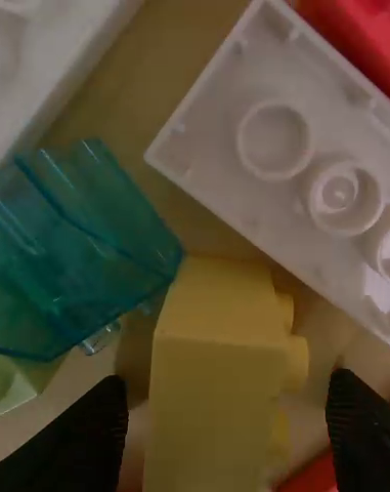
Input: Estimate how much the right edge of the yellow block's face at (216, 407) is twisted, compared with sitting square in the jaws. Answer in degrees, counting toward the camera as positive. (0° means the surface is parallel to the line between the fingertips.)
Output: 2
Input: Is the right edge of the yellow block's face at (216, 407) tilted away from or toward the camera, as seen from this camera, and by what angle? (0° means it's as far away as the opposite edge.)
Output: toward by 4°
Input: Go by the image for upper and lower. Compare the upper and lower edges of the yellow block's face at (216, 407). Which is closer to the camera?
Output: upper
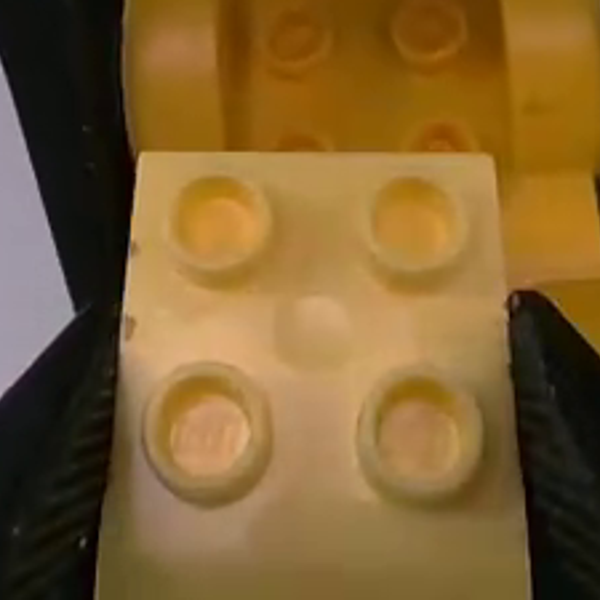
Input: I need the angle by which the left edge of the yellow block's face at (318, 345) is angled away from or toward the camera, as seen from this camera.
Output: 0°
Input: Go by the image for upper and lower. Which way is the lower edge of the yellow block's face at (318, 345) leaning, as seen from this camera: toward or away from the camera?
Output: toward
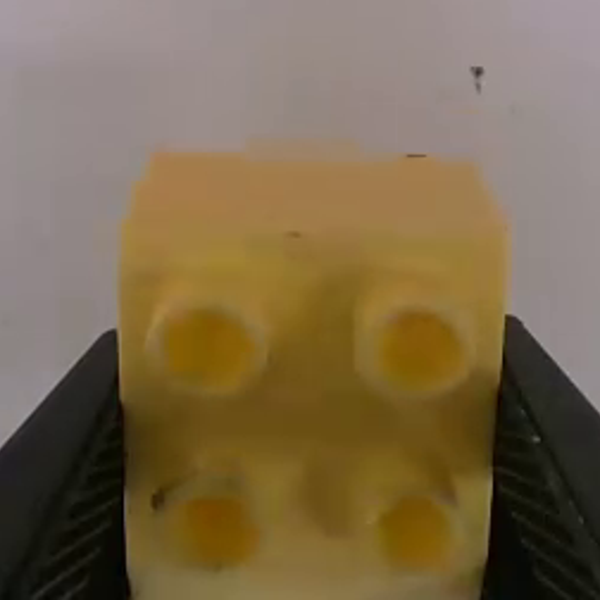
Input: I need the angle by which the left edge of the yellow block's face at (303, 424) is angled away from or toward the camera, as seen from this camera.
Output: 0°
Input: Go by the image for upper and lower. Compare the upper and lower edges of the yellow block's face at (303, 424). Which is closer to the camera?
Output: upper
